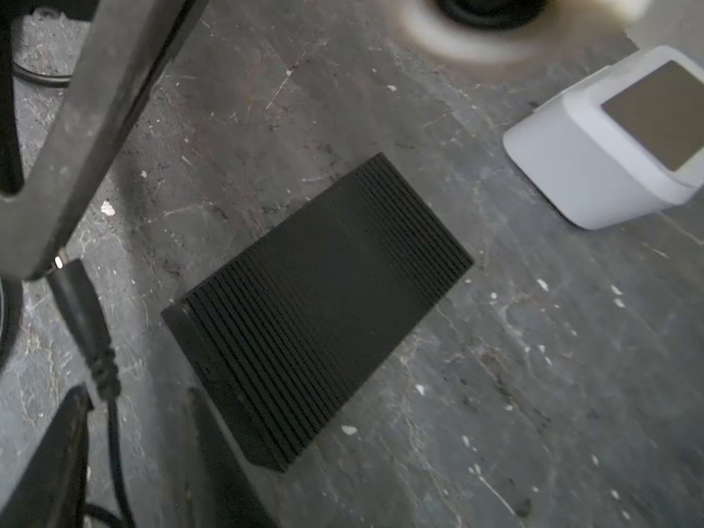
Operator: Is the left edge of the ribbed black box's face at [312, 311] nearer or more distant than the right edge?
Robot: nearer
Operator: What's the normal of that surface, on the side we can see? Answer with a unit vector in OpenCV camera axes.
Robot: [0.61, -0.28, -0.74]
